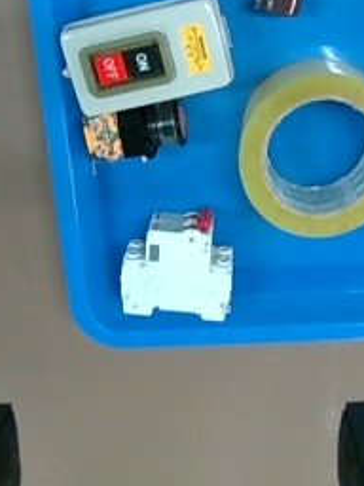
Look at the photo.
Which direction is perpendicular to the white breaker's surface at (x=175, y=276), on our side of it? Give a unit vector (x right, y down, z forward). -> [-0.07, 0.36, -0.93]
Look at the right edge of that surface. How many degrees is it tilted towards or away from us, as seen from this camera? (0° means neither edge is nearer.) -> 5 deg towards
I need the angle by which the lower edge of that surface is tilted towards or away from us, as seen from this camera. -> 24 deg away
